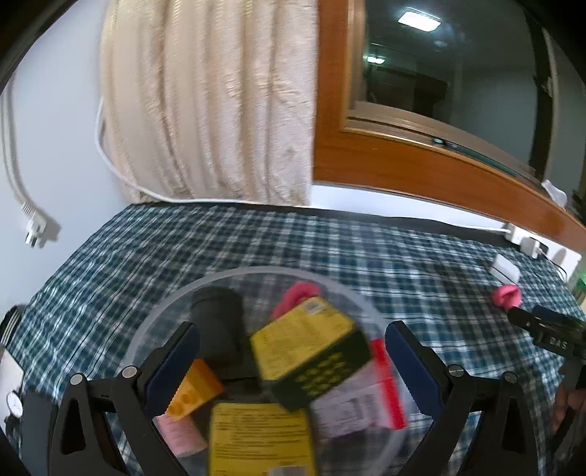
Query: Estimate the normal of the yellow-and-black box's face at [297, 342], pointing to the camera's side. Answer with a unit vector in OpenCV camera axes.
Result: x=-0.36, y=-0.82, z=-0.46
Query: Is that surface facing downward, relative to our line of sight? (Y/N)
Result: N
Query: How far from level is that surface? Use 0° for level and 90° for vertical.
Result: 24 degrees
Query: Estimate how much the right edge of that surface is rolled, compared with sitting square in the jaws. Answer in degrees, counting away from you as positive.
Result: -21
